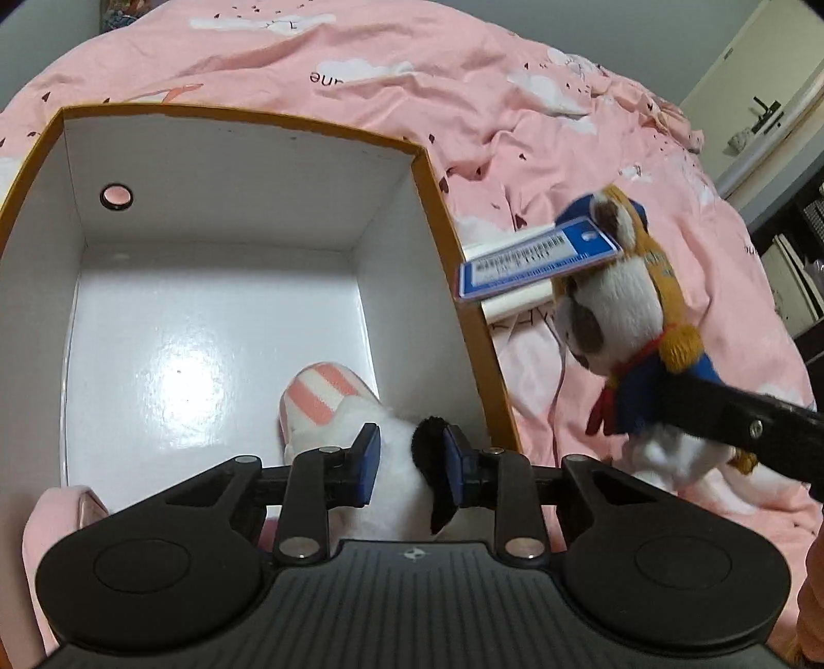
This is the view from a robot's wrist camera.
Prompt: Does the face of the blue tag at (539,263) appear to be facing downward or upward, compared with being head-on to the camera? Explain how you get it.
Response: Normal (right, down, forward): x=-0.48, y=-0.63, z=-0.62
Result: up

